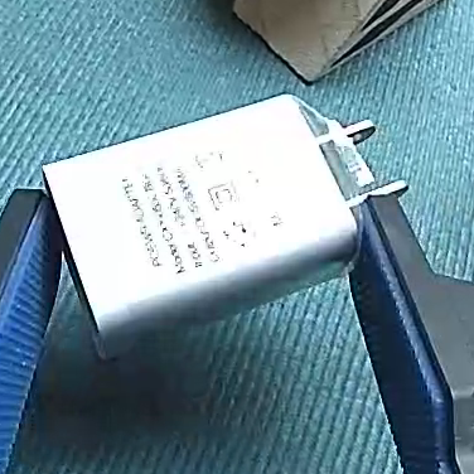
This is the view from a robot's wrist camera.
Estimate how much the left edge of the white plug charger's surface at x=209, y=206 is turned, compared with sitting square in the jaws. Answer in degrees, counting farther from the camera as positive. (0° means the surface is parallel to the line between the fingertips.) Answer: -3
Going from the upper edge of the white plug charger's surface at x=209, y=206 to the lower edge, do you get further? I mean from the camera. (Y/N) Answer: N
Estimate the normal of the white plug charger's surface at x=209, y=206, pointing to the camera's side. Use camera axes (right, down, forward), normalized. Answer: (0.10, -0.38, -0.92)
